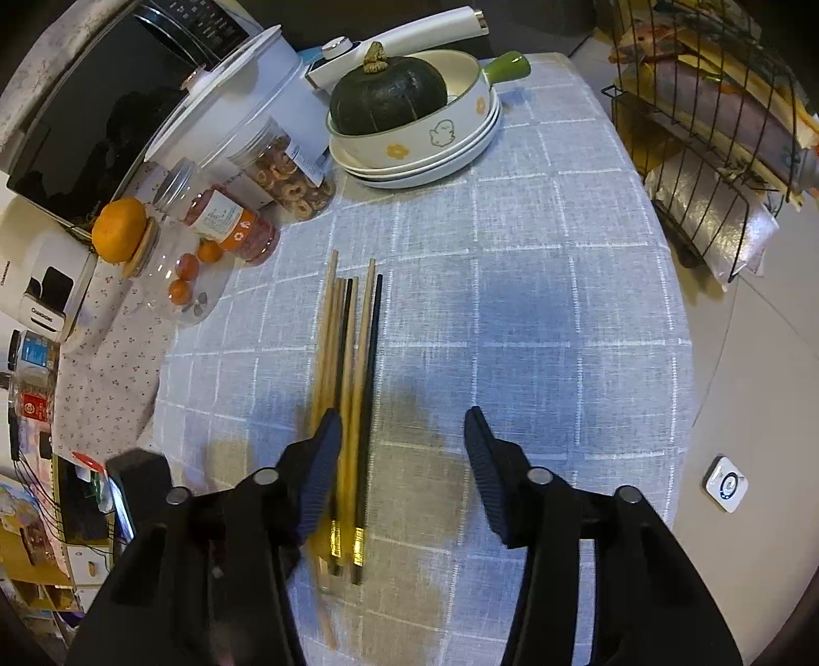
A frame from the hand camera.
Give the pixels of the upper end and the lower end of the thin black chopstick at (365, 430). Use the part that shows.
(379, 274) and (357, 584)

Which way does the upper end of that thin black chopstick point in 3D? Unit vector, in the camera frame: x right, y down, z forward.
(0.06, -0.96, 0.28)

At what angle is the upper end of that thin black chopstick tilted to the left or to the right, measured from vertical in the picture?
Right by 4 degrees

